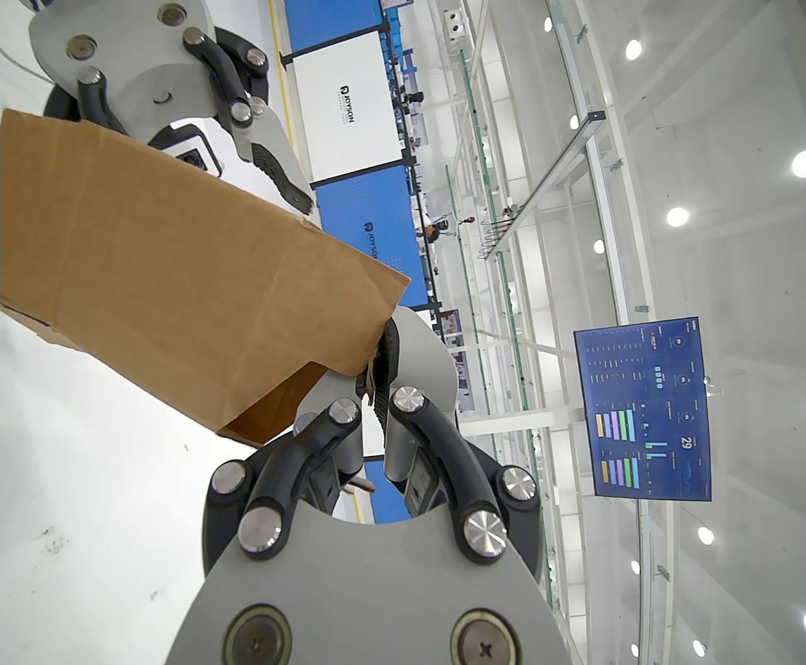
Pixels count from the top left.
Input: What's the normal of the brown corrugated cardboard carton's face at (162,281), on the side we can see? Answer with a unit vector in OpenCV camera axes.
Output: [0.02, 0.17, -0.99]
